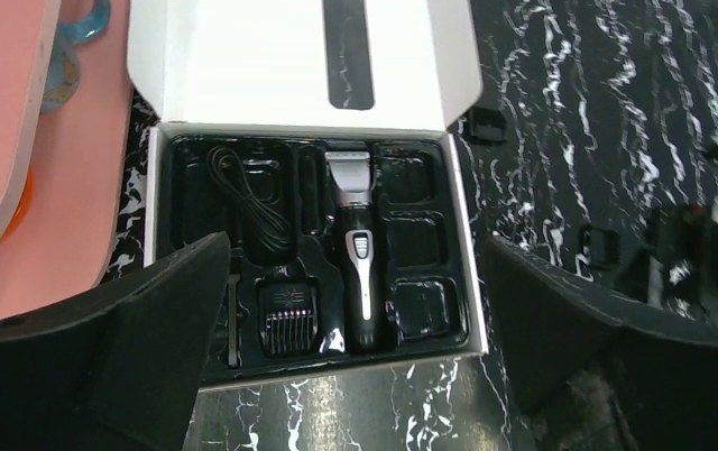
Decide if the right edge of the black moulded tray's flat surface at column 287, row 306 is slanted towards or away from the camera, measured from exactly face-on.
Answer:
away
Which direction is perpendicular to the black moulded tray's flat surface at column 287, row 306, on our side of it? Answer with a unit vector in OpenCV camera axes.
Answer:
(0.30, -0.26, -0.92)
